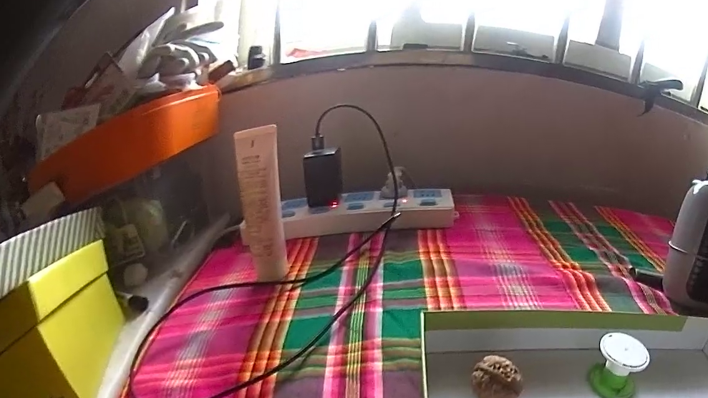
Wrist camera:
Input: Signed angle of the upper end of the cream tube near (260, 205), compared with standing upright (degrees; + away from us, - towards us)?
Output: 5
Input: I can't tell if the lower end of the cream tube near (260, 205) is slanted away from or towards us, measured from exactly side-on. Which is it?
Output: Away.
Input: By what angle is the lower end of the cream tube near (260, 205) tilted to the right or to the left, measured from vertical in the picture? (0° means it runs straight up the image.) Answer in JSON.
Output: {"direction": "right", "degrees": 7}
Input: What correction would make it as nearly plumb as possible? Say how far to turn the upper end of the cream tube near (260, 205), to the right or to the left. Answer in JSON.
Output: {"turn": "left", "degrees": 2}
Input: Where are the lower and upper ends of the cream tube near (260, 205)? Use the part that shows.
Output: (272, 282) and (254, 127)
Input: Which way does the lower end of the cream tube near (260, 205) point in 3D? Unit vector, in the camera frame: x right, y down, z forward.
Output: [0.07, 0.97, 0.22]
